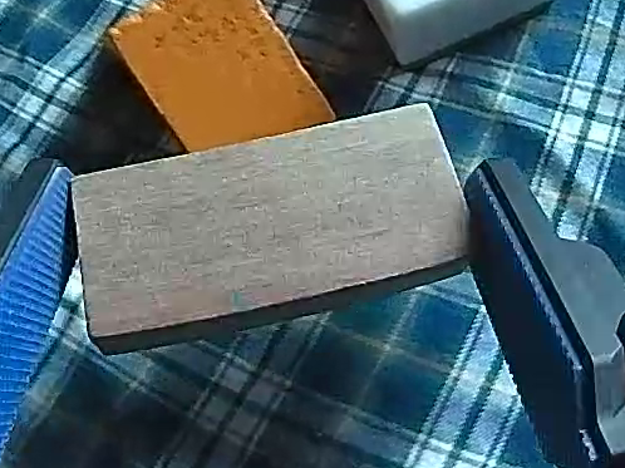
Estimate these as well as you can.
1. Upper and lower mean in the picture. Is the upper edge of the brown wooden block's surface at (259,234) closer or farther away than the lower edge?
Farther away
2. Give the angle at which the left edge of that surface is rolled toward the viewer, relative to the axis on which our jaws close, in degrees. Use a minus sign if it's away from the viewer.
-2
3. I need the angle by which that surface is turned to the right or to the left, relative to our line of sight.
To the left by 3 deg
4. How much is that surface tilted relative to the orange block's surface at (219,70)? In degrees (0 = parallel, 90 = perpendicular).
33 deg
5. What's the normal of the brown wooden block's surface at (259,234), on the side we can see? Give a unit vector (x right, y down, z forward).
x=0.01, y=-0.35, z=-0.94
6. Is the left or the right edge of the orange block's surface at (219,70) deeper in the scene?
The right edge
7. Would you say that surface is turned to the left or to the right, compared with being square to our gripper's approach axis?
To the right
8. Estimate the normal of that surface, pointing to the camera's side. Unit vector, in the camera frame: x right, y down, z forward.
x=0.29, y=0.14, z=-0.95
